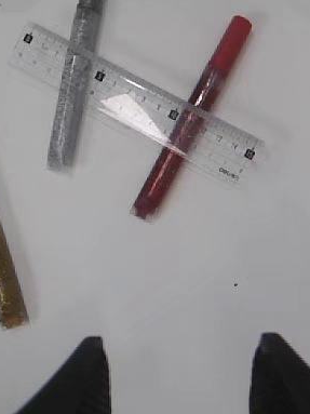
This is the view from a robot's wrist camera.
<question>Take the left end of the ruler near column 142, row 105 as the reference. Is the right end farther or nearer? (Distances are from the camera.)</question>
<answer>Nearer</answer>
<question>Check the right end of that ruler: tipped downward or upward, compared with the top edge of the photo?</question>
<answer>Down</answer>
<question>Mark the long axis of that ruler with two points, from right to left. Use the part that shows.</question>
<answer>column 253, row 169 and column 20, row 34</answer>
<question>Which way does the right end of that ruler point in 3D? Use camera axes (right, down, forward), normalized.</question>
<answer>x=0.84, y=0.50, z=-0.19</answer>
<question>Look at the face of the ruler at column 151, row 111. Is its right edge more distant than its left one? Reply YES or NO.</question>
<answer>NO</answer>
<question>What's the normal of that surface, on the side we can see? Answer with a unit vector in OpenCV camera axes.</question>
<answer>x=-0.20, y=-0.03, z=-0.98</answer>
